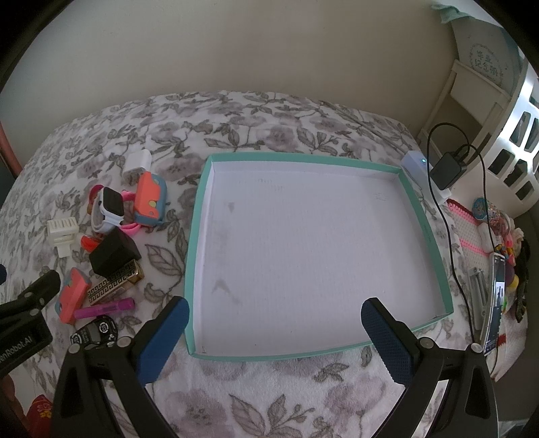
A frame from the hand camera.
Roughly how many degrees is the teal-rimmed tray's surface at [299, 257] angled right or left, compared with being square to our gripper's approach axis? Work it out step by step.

Normal (right, down, forward): [0.07, -0.54, -0.84]
Fingers: [0.02, -0.17, 0.99]
Result: right by 6°

